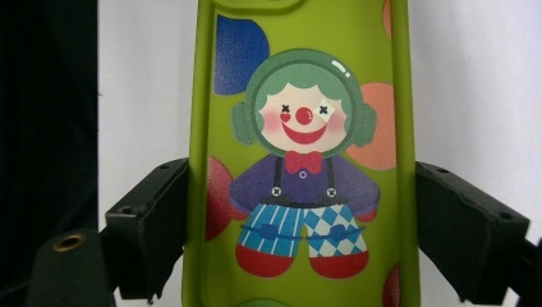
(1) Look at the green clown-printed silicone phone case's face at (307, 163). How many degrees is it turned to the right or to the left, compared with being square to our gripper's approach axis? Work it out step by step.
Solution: Normal (right, down, forward): [0.00, -0.15, -0.99]
Fingers: [-0.01, -0.31, 0.95]
Result: 1 degree left.
